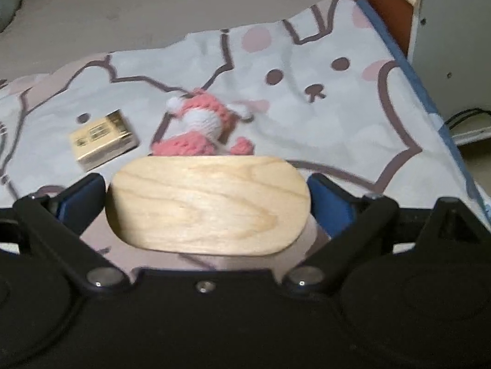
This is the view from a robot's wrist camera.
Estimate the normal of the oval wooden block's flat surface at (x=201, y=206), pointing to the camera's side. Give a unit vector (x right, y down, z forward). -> x=-0.07, y=-0.21, z=-0.98
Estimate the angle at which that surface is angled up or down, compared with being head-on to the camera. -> up by 9 degrees
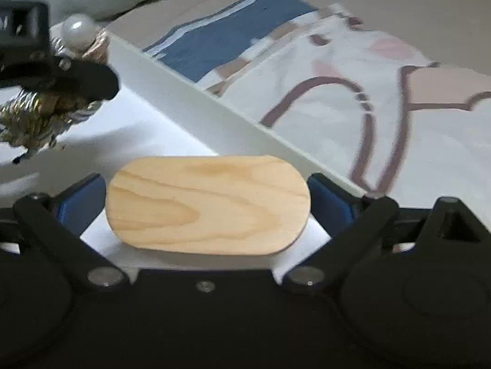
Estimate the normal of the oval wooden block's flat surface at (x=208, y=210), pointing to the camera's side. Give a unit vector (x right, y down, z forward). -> x=-0.05, y=-0.31, z=-0.95
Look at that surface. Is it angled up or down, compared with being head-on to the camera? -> up
